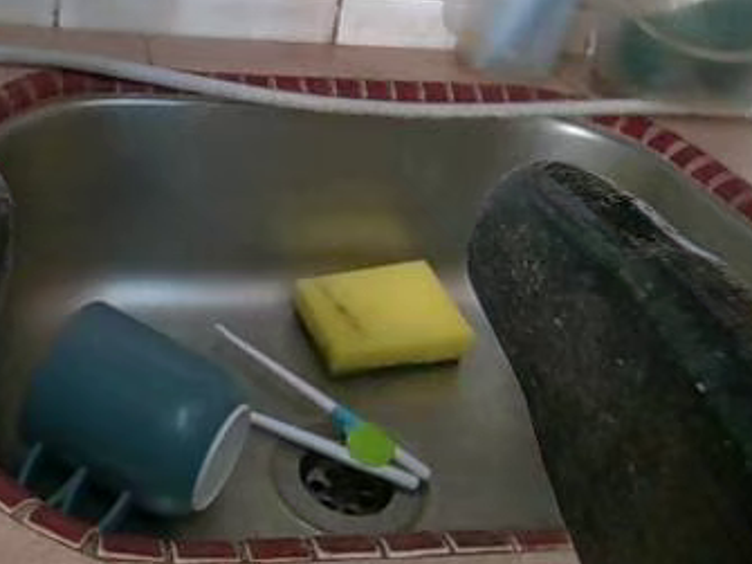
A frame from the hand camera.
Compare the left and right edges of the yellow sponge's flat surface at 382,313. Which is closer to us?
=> left
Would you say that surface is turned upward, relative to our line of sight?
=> yep
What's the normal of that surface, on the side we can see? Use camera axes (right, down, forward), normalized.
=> [0.20, -0.66, -0.72]
